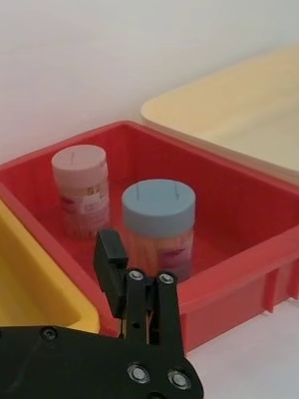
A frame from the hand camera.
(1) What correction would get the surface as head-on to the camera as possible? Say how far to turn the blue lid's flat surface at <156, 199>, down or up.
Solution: turn it down by 53°
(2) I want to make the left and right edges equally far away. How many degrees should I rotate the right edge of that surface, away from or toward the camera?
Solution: turn it away from the camera by 6°
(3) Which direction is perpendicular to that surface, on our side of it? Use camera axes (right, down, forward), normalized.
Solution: x=-0.07, y=-0.80, z=-0.60
